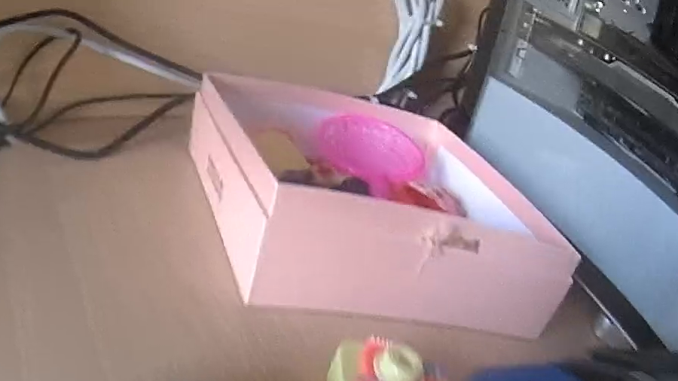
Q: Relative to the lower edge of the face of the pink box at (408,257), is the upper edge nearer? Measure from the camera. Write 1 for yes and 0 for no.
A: 1
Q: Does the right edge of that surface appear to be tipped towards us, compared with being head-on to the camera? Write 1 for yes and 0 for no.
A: 0
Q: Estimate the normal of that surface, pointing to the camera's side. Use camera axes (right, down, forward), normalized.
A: x=0.31, y=0.42, z=-0.85
